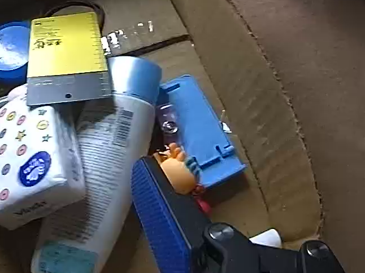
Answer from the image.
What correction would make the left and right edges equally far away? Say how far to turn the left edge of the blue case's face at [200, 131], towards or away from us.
turn it 8° away from us

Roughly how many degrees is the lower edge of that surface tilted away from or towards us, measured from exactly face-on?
24° towards

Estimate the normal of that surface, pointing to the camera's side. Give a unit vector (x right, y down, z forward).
[0.08, -0.39, -0.92]

